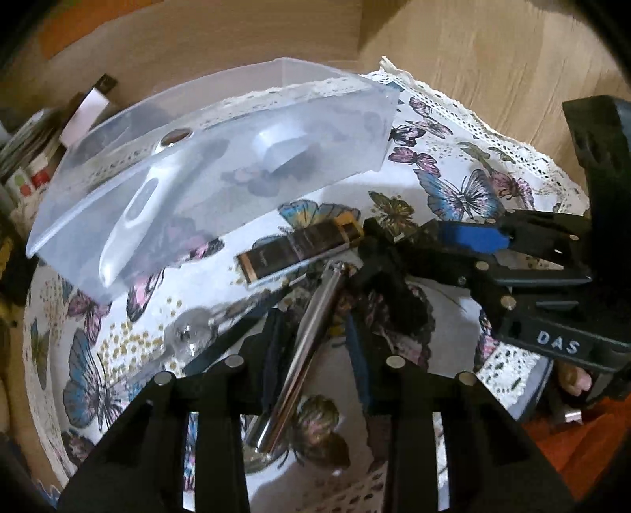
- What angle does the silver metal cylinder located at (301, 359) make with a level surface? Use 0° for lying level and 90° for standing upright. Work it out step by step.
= Ends: upper (337, 260); lower (263, 454)
Axis, lower to upper (right, down, forward): (0.33, -0.79, 0.52)
Up: (0.04, -0.55, -0.83)
Result: 0°.
